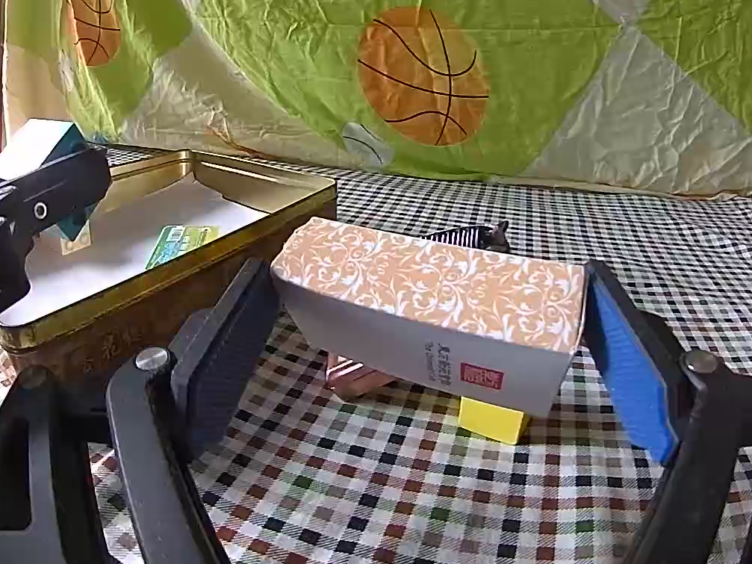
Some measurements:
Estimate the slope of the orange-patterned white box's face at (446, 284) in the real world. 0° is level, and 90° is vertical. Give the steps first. Normal (right, down, forward): (-0.14, -0.58, -0.80)
Up: (0.03, -0.87, -0.49)
Result: 26°
